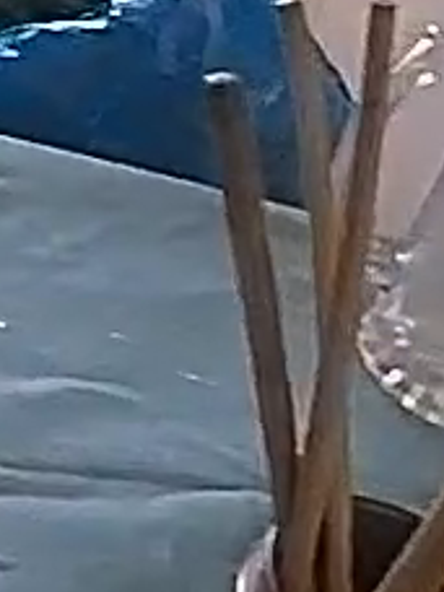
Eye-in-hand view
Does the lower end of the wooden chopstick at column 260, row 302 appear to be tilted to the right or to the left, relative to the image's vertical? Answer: right
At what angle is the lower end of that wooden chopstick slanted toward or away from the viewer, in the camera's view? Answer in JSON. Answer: {"direction": "away", "degrees": 32}
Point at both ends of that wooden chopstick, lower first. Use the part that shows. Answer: column 290, row 534 and column 222, row 72
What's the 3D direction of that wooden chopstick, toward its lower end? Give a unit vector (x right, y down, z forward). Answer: x=0.14, y=0.84, z=0.52
